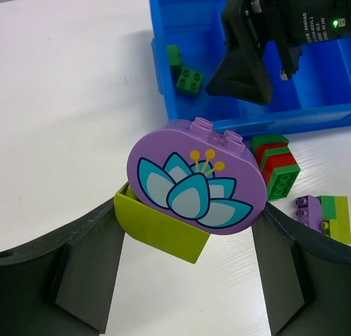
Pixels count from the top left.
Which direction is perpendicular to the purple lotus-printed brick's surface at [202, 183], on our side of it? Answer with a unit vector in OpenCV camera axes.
x=-0.17, y=0.33, z=-0.93
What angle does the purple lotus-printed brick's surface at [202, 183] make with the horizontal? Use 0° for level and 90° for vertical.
34°.
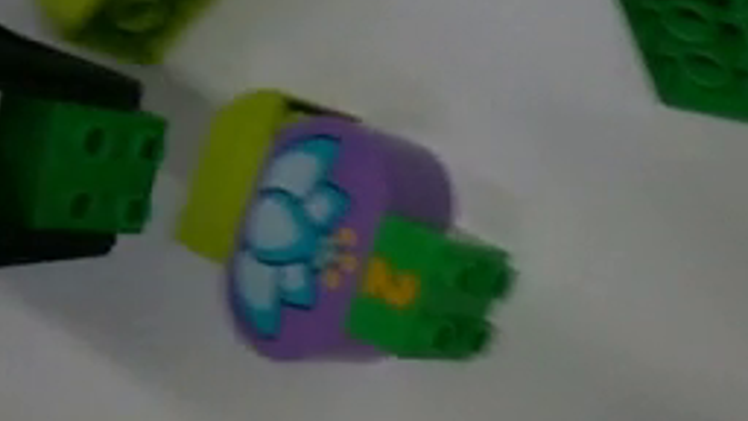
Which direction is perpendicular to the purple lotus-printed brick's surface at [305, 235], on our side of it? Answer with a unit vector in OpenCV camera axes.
x=-0.59, y=-0.13, z=-0.79
